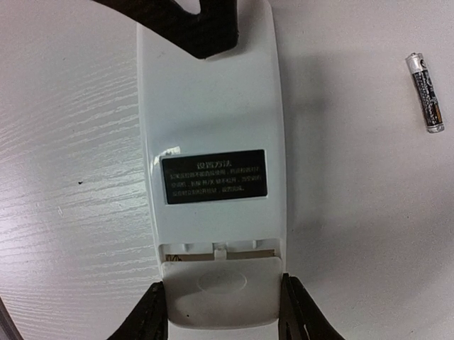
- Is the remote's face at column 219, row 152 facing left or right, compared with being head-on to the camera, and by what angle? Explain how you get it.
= Normal (right, down, forward): (-0.01, 0.11, -0.99)
Result: 2 degrees left
